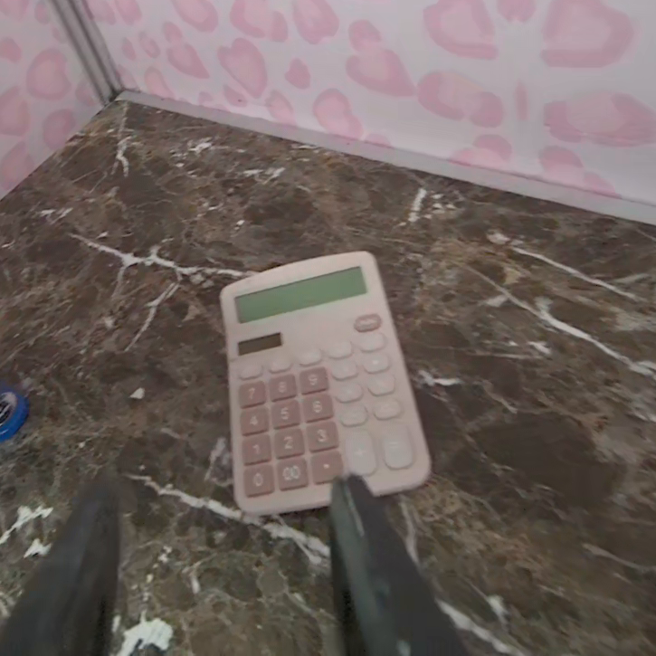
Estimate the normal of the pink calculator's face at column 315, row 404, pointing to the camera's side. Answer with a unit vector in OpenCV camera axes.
(-0.20, -0.48, -0.85)
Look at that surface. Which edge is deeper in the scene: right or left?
Left
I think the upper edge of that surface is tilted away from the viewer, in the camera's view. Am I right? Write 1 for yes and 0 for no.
1
